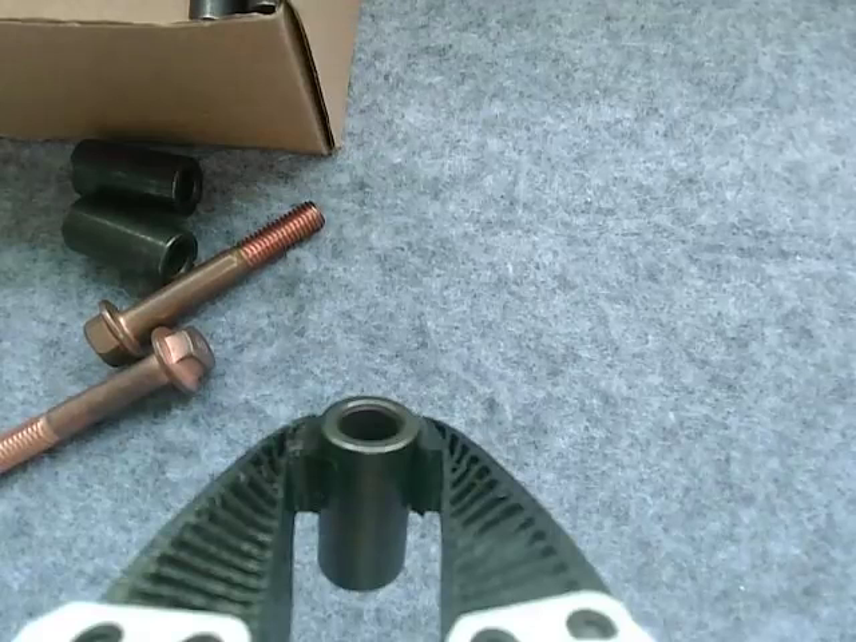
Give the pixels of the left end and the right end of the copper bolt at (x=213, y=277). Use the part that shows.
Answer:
(x=93, y=348) and (x=320, y=212)
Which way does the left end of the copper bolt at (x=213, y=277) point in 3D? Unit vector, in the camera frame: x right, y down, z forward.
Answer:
(-0.80, 0.55, -0.26)
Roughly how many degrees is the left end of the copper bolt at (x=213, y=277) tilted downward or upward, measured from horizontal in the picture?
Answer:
31 degrees down
